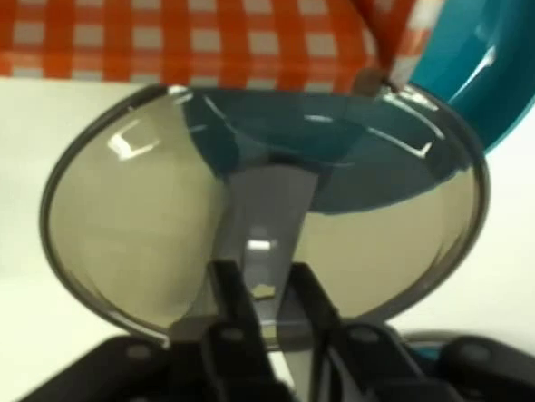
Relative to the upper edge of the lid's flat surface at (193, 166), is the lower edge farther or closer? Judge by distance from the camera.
farther
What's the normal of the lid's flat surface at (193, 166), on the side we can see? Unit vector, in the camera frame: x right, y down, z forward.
x=0.14, y=0.60, z=-0.79
